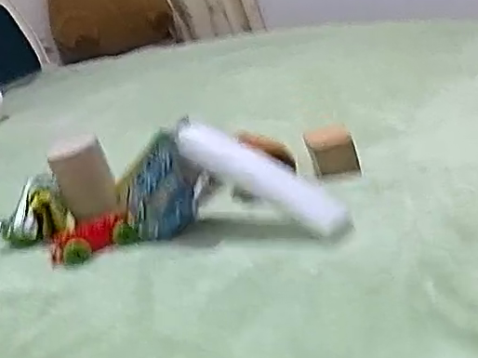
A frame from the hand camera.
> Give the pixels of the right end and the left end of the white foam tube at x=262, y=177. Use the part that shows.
x=344, y=228 and x=176, y=131
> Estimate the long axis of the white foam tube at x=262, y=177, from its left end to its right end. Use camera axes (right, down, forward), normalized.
x=0.82, y=0.48, z=-0.31
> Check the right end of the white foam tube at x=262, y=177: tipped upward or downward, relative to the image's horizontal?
down
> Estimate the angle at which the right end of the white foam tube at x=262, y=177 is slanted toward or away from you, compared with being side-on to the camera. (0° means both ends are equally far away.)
toward by 17 degrees
